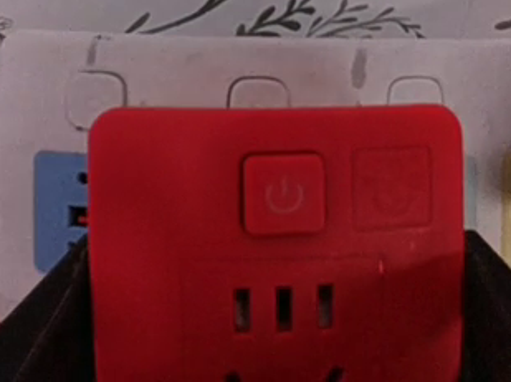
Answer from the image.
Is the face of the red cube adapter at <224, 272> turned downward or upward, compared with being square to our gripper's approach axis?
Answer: up
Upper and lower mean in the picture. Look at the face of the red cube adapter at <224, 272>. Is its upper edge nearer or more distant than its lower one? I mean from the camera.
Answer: nearer
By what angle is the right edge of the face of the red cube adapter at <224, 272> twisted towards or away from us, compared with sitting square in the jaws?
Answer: 6° away
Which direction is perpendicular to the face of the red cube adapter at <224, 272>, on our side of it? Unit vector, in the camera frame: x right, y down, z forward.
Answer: x=0.06, y=0.11, z=-0.99
